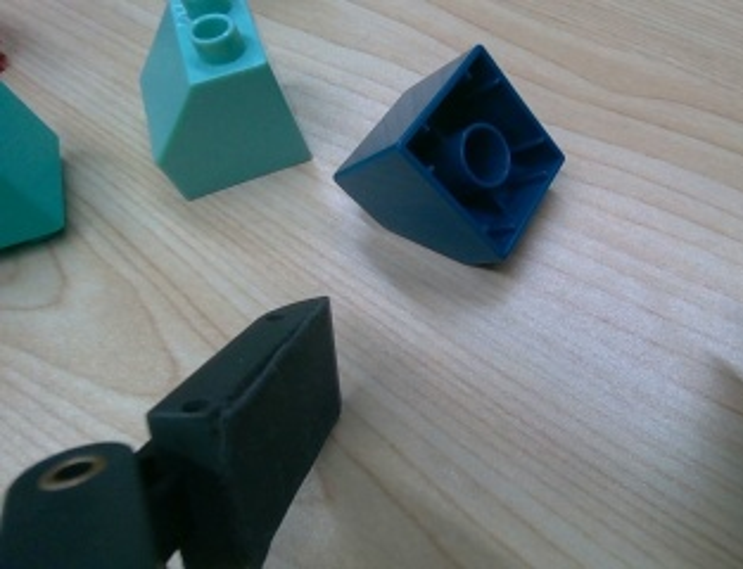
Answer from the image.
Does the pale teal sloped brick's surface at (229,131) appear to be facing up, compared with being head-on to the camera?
No.
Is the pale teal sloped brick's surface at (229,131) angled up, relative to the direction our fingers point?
No.
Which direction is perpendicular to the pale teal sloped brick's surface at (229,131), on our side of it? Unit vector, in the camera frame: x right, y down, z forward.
(0.28, 0.76, -0.59)
